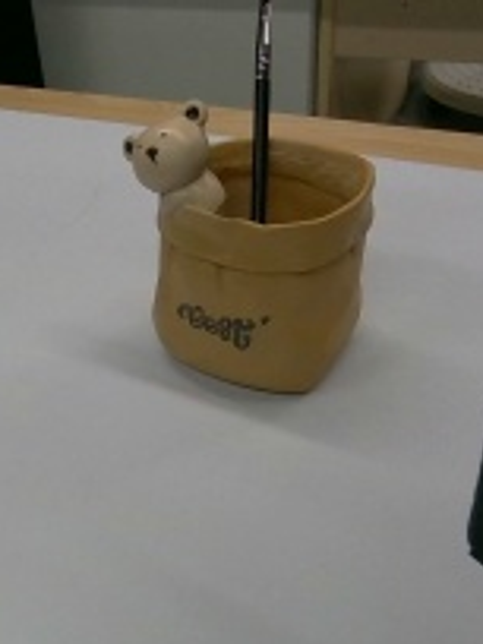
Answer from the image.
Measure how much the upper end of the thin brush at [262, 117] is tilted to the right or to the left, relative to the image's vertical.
2° right.
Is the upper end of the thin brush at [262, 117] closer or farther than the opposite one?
Farther.
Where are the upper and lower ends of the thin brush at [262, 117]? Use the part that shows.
[265, 1] and [258, 222]
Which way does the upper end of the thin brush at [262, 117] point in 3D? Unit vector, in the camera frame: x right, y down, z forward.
x=0.03, y=-0.99, z=0.10
